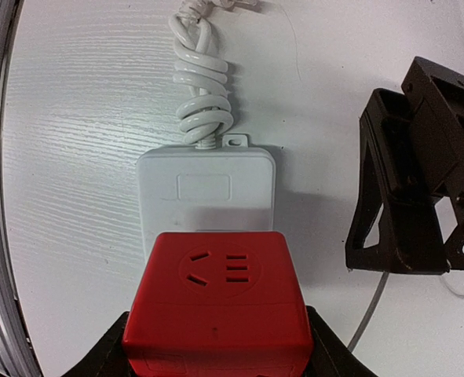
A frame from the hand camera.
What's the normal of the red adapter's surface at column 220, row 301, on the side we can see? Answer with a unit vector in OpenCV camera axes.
x=0.02, y=-0.91, z=-0.41
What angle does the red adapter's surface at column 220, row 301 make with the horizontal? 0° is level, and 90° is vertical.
80 degrees.
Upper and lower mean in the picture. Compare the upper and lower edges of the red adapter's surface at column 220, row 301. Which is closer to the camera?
Lower.
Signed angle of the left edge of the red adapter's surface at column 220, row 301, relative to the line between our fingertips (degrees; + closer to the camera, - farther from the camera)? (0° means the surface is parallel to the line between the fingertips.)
1
